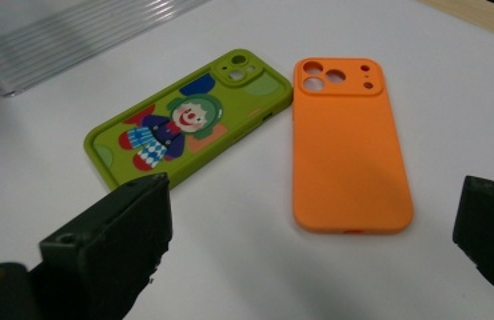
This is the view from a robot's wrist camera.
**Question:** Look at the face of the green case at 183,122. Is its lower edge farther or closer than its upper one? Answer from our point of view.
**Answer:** Closer

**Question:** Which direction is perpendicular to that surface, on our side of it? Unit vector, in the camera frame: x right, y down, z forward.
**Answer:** (-0.13, -0.53, -0.84)

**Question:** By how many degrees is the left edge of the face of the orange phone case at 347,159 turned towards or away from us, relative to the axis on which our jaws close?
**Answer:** 2° away

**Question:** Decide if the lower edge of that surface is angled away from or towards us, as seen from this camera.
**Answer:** Towards

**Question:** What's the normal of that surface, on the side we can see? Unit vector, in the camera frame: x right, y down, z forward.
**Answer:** (-0.13, -0.51, -0.85)

